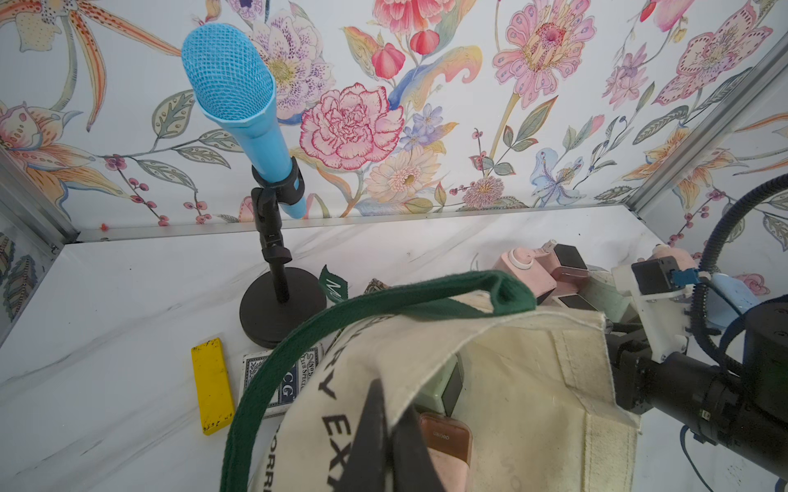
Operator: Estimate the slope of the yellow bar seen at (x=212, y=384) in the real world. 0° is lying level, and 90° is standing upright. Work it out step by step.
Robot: Ends: upper (x=204, y=341); lower (x=220, y=429)
Axis, lower to upper (right, down, forward): (-0.52, -0.70, 0.49)
Up: (0.16, -0.65, -0.75)
Result: 1°
